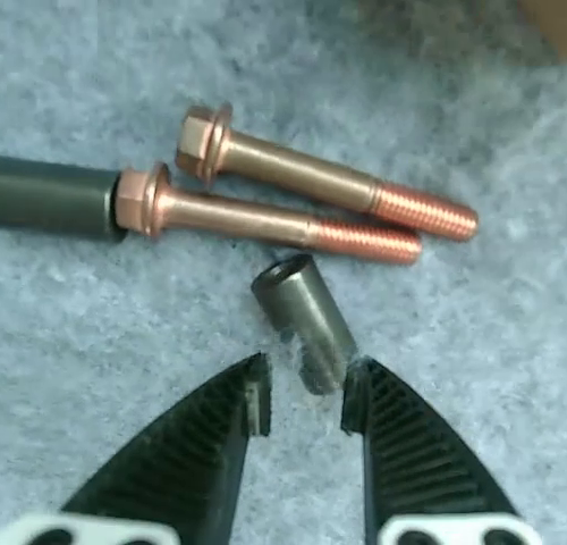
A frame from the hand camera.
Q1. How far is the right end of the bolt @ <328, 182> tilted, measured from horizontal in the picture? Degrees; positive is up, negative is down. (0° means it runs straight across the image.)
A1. -17

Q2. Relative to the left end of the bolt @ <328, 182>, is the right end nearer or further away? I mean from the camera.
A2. Further away

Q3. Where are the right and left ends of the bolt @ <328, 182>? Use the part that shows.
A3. <476, 228> and <179, 135>

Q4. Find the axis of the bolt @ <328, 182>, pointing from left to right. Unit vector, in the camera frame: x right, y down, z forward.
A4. (0.96, 0.26, 0.13)

